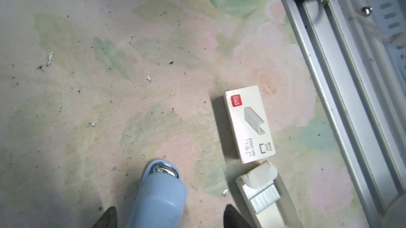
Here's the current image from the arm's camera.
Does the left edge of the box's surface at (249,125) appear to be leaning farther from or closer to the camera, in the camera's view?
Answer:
Closer
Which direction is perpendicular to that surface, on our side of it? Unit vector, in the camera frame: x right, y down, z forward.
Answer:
(0.33, -0.14, -0.93)
